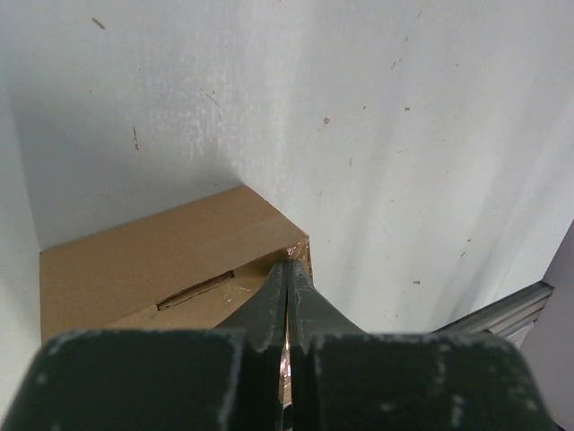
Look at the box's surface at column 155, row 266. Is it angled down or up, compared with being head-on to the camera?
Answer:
Up.
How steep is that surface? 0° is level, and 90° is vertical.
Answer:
90°.
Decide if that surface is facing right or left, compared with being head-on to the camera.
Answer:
Left.
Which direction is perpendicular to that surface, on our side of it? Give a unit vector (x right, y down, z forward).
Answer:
[-0.07, -0.85, -0.52]
